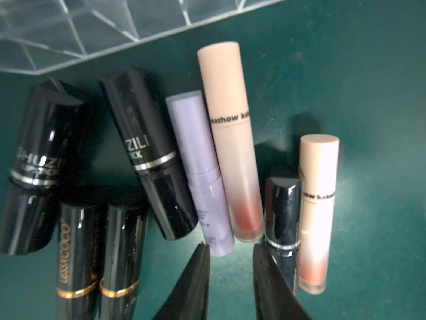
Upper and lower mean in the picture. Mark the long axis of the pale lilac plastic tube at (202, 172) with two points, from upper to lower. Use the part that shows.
(183, 93) and (223, 256)
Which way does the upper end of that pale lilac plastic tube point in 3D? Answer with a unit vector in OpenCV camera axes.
(-0.23, -0.94, -0.26)
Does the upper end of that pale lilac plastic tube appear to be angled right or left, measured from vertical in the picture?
left
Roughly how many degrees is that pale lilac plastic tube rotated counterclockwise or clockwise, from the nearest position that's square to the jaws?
counterclockwise by 12 degrees
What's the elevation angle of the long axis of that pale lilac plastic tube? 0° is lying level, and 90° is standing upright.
4 degrees
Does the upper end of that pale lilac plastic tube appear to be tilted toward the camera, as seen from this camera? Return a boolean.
true
